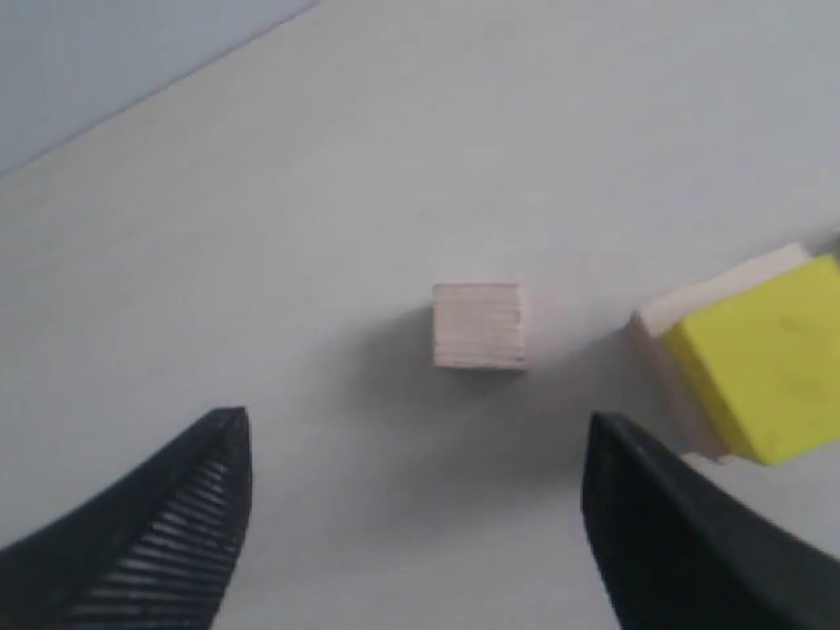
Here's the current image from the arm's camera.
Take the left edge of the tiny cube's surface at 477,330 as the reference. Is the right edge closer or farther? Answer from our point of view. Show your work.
Normal (right, down, forward): (-0.25, -0.16, -0.96)
Result: Closer
